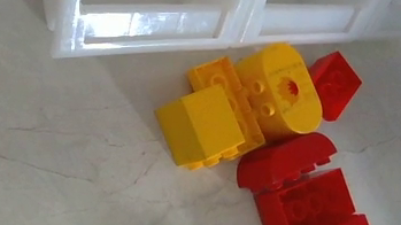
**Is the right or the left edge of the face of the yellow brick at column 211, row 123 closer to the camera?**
left

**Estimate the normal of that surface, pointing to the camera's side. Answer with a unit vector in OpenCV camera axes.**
x=0.53, y=-0.25, z=-0.81

